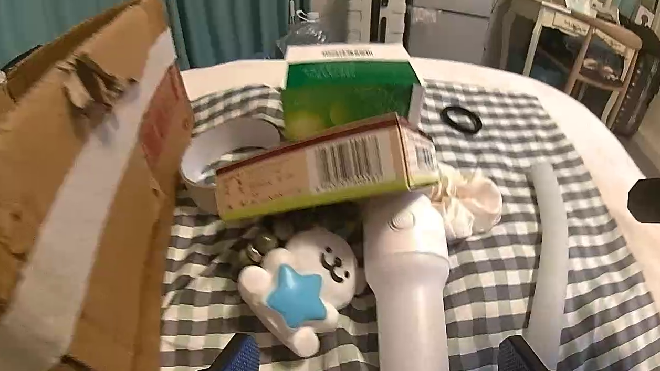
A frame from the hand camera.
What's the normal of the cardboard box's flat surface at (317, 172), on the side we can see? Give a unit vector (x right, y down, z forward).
x=-0.46, y=0.02, z=-0.89
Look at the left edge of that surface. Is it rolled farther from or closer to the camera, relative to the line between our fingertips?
farther from the camera
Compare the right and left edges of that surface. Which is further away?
the left edge
